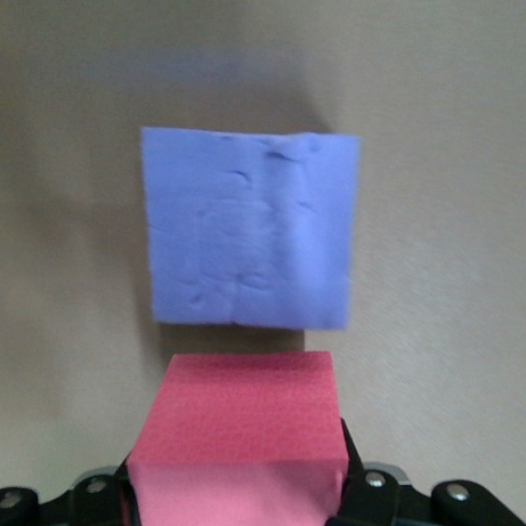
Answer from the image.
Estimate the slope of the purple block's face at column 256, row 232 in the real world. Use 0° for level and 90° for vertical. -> 2 degrees
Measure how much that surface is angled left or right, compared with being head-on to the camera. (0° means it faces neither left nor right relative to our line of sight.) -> left by 3 degrees
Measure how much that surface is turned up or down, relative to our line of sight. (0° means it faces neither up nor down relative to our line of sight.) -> down by 9 degrees
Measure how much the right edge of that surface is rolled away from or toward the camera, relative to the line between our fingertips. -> toward by 1 degree
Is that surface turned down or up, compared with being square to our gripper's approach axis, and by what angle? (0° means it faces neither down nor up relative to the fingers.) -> down by 8 degrees
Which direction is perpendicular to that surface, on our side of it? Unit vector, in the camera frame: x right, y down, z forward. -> (-0.04, 0.22, -0.98)
